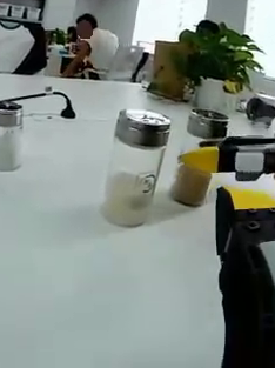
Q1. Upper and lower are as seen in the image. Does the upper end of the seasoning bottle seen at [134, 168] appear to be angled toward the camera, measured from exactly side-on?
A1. Yes

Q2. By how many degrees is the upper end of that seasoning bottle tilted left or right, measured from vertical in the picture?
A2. Right by 12°

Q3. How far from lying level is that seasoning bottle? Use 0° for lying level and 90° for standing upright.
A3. 88°

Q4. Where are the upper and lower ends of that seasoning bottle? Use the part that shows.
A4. [146, 111] and [121, 225]

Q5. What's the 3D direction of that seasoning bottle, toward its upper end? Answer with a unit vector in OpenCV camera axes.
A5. (0.19, -0.86, -0.48)

